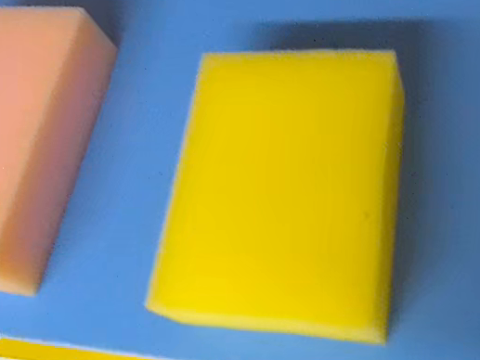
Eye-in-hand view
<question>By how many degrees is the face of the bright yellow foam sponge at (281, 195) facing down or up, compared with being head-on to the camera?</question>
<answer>20° up</answer>
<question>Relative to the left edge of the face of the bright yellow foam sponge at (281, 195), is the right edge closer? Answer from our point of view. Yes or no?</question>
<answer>yes</answer>
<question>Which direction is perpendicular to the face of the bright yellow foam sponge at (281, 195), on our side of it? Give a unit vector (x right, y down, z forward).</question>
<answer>x=-0.34, y=-0.35, z=-0.88</answer>
